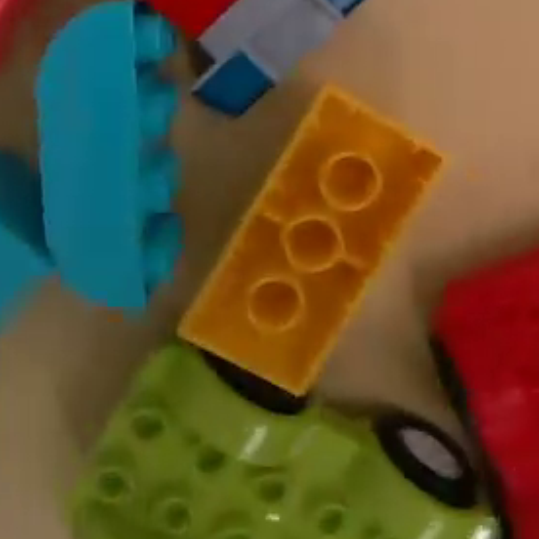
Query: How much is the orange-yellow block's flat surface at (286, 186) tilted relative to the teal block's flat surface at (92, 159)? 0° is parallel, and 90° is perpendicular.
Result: 1 degree.
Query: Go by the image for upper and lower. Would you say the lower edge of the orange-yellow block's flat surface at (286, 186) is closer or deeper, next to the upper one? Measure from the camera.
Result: Deeper.
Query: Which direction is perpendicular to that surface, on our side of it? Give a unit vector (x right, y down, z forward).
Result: [-0.03, 0.39, -0.92]
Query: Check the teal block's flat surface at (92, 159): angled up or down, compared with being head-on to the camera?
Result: Down.
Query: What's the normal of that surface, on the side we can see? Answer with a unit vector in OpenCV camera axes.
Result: [-0.02, 0.38, -0.92]
